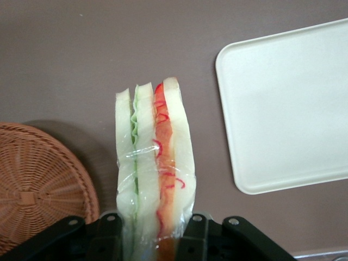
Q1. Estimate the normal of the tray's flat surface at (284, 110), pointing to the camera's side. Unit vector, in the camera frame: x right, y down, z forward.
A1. x=-0.03, y=0.14, z=-0.99

